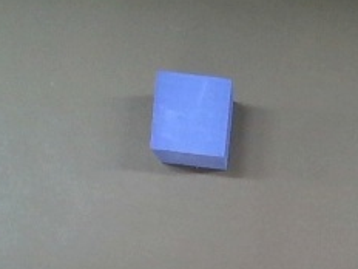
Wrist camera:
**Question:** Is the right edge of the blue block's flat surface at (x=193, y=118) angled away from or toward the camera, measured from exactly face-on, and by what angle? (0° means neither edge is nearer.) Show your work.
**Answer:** Normal (right, down, forward): (-0.12, -0.20, -0.97)
Result: toward the camera by 6°

